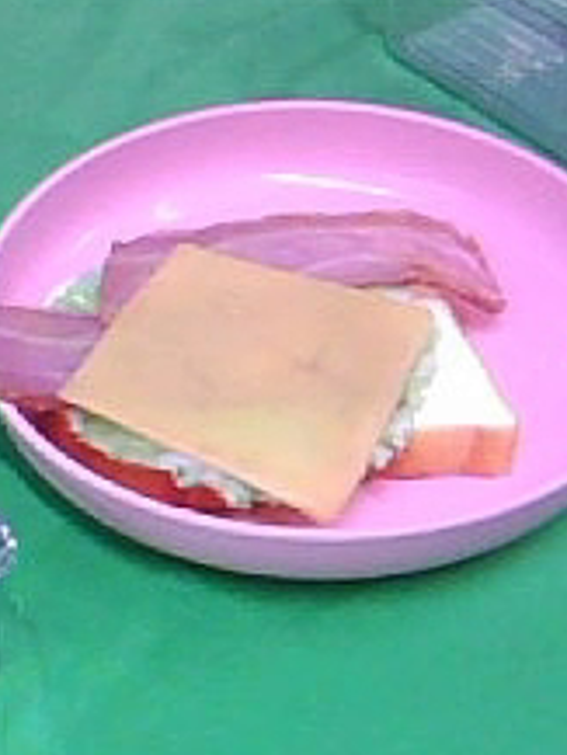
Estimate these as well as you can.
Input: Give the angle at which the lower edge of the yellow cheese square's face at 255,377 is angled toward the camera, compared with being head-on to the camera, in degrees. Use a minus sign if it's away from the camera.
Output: 37
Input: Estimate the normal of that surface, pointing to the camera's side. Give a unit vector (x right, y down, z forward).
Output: x=0.13, y=-0.60, z=-0.79
